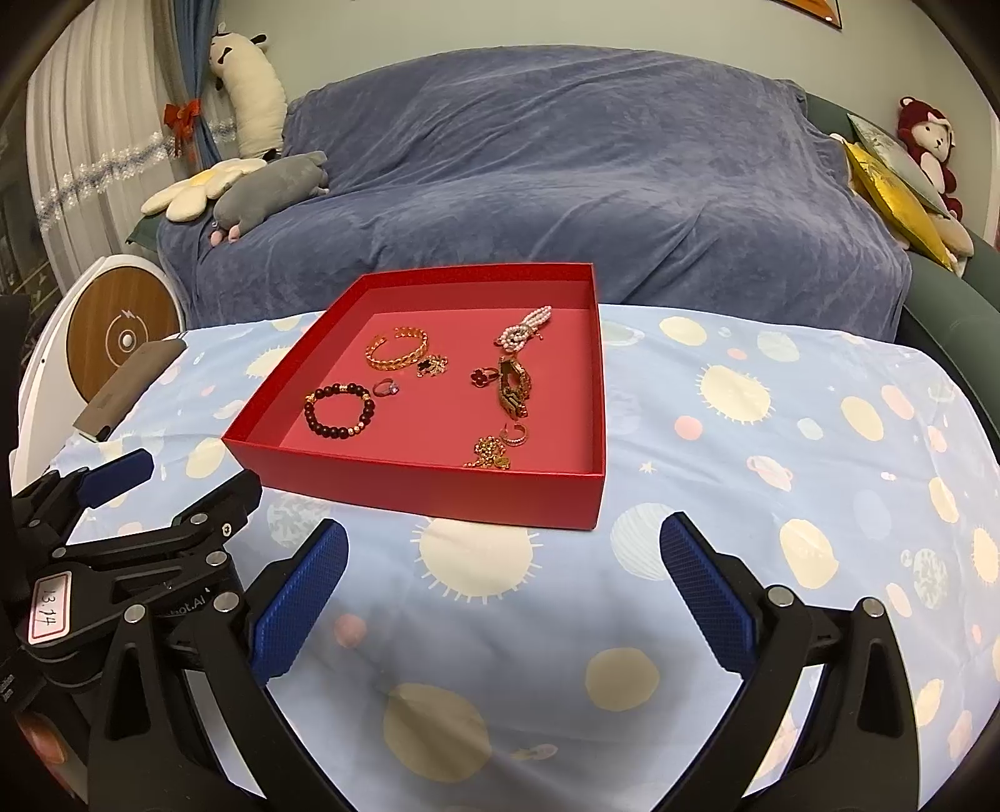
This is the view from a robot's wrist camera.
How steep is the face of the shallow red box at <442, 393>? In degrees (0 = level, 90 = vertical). 1°
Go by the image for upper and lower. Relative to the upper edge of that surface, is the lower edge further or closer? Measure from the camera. Closer
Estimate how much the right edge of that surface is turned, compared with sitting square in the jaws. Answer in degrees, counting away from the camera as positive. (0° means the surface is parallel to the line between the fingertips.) -6
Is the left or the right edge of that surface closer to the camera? Right
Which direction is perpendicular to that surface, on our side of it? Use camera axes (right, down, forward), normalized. (-0.10, -0.72, -0.69)
